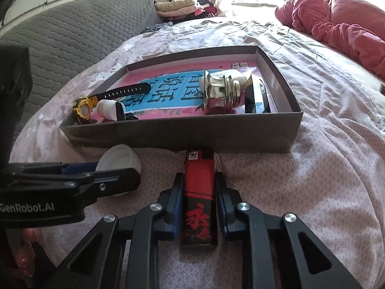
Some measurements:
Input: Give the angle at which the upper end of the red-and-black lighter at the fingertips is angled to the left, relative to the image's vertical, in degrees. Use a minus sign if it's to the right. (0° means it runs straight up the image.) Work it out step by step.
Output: Ends: upper 199,149; lower 198,246
Result: 0
